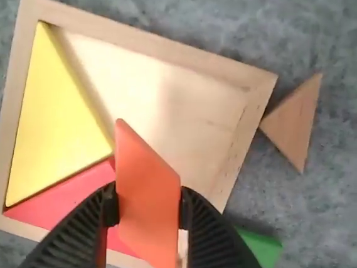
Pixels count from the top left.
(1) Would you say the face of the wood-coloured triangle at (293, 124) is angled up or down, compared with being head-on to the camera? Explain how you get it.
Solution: Normal (right, down, forward): (-0.08, 0.25, -0.96)
Result: Down.
